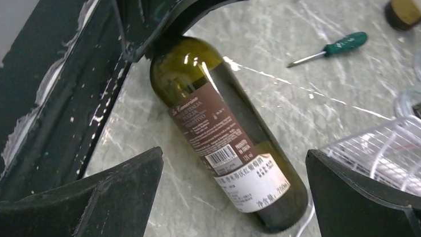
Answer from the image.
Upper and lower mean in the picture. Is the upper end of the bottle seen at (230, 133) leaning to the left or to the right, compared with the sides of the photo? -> left
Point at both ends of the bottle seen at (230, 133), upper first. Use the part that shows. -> (170, 41) and (290, 226)
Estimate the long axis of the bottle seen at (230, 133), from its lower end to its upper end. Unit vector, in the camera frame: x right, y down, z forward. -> [-0.54, -0.84, -0.05]
